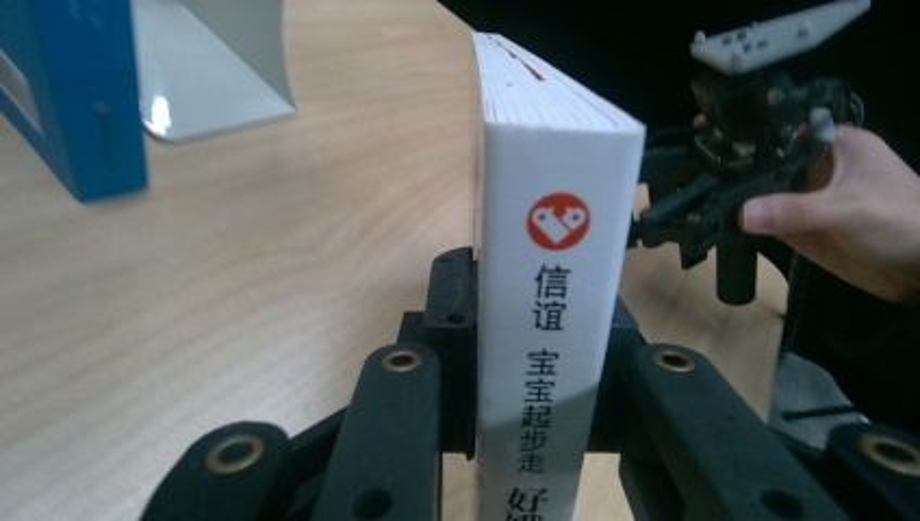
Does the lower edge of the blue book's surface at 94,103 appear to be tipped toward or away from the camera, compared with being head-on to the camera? Away.
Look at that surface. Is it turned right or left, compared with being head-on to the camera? Right.
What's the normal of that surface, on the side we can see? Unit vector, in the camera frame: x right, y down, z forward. (0.66, 0.71, -0.25)
